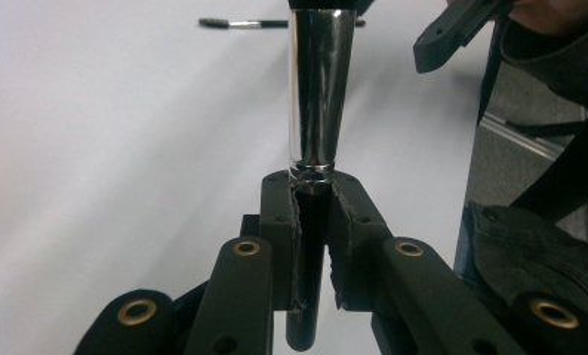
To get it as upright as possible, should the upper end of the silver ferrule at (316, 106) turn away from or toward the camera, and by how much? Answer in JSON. {"turn": "toward", "degrees": 24}
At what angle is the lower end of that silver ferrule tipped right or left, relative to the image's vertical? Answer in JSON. {"direction": "left", "degrees": 5}
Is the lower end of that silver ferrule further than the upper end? Yes
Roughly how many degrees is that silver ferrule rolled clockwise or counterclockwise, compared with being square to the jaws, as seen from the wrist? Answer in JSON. {"direction": "clockwise", "degrees": 2}
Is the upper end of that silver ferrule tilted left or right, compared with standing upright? Left
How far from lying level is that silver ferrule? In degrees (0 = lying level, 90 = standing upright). 61 degrees
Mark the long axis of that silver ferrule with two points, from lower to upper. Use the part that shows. (308, 192) and (325, 10)
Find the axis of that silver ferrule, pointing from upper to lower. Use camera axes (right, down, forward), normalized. (-0.06, 0.85, 0.53)
